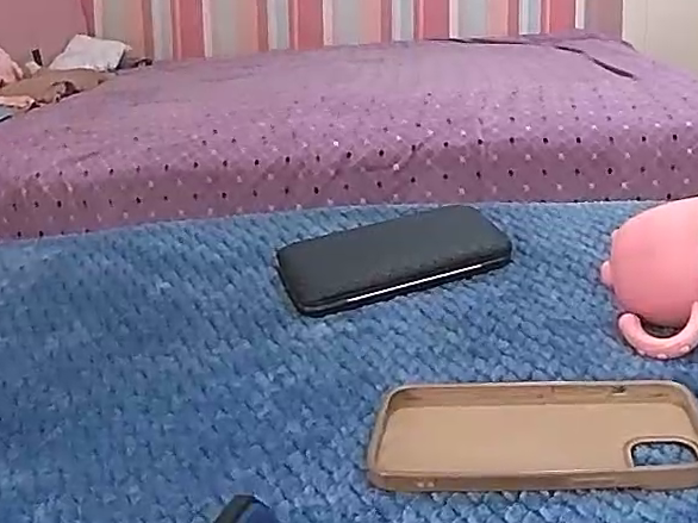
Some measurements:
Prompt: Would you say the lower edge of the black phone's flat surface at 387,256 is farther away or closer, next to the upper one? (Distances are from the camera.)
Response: closer

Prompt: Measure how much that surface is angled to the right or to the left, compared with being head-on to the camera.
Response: 4 degrees left

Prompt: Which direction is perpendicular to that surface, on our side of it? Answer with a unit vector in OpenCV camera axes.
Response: (-0.07, -0.84, -0.53)

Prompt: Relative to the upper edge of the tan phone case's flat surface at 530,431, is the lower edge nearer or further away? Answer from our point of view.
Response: nearer

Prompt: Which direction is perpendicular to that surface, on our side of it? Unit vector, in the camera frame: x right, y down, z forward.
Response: (-0.10, -0.93, -0.36)

